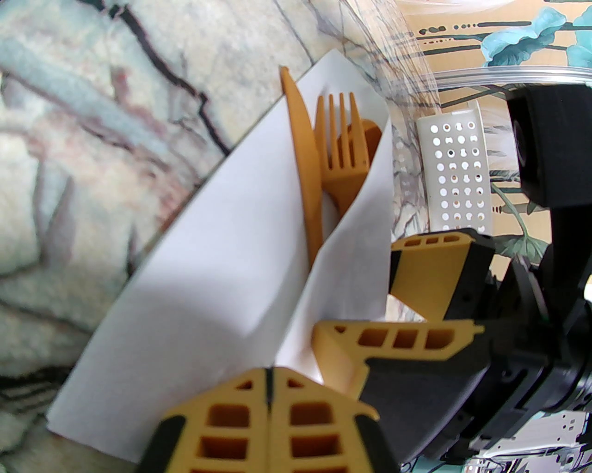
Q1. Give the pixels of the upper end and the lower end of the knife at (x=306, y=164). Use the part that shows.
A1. (x=290, y=65) and (x=319, y=266)

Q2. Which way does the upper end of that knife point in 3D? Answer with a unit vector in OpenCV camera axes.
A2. [-0.13, -0.98, -0.15]

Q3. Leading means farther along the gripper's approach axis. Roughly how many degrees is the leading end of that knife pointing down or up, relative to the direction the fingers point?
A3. 69° up

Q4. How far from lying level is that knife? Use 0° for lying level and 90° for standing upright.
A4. 1°

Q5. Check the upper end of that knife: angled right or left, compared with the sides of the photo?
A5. left

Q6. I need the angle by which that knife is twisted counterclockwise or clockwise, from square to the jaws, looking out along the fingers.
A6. 9° counterclockwise

